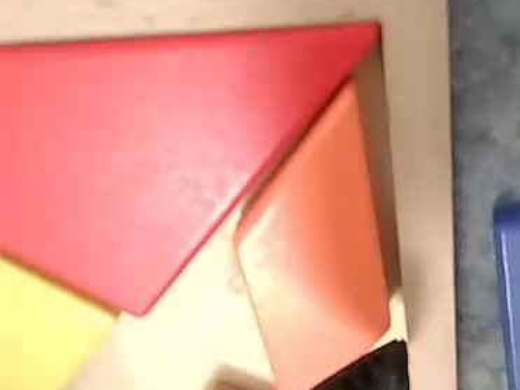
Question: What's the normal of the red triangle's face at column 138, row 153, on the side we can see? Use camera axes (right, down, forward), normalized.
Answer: x=-0.15, y=0.46, z=-0.87

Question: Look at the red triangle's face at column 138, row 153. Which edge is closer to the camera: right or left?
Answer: Right

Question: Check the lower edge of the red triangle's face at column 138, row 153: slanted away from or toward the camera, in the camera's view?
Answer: Away

